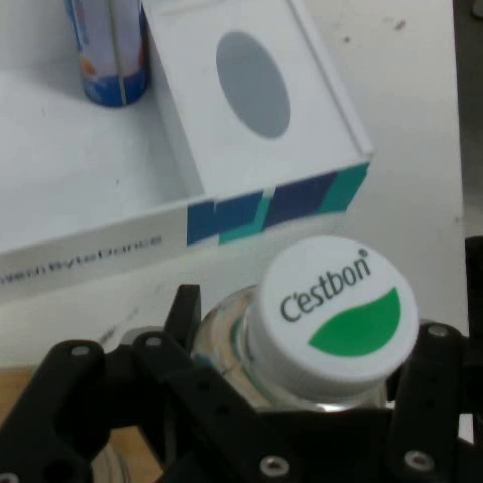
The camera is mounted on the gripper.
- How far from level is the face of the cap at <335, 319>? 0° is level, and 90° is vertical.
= 11 degrees
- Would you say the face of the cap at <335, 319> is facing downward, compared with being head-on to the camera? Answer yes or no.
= No
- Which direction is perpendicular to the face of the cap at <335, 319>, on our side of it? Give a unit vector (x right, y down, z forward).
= (0.06, -0.56, -0.83)
